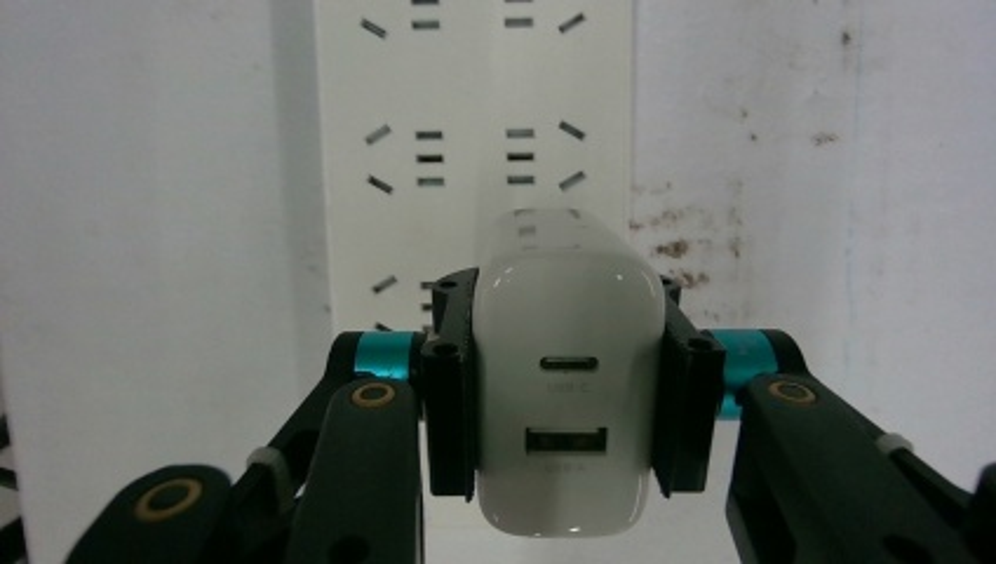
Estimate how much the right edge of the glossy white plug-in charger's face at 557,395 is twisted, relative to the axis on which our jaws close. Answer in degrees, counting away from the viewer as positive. 0
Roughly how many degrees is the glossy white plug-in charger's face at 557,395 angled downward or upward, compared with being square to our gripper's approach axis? up by 4 degrees
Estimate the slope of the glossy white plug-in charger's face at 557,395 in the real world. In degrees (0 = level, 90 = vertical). 6 degrees
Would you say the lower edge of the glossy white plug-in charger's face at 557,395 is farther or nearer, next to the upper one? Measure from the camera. farther
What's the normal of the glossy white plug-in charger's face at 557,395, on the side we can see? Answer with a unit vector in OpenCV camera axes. [0.00, 0.24, -0.97]
